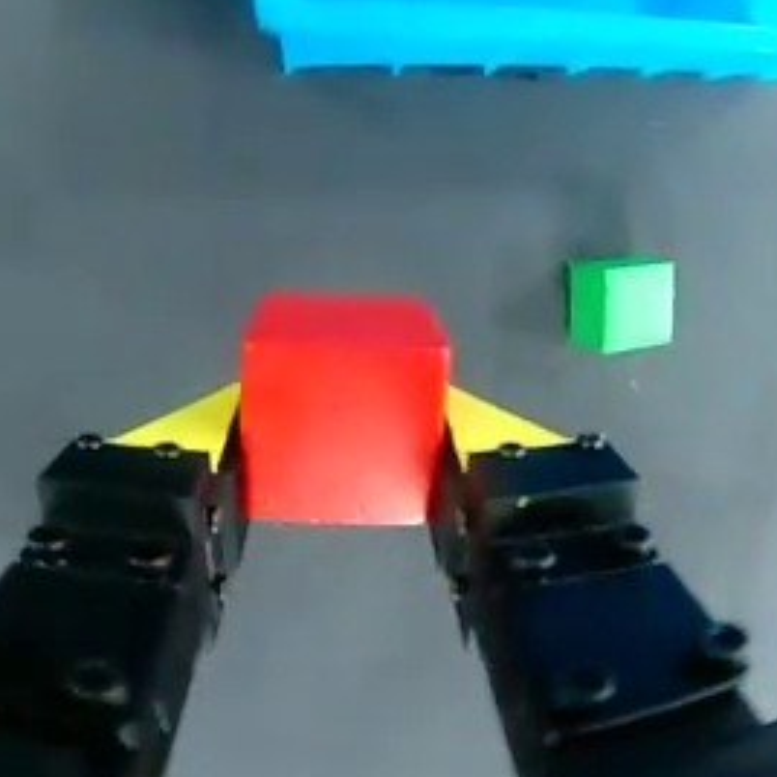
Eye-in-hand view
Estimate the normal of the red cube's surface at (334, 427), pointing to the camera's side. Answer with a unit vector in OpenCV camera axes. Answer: x=0.03, y=0.37, z=-0.93
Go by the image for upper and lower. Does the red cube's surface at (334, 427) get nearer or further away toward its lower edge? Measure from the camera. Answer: further away
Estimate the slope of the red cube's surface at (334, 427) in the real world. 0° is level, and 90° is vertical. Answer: 9°
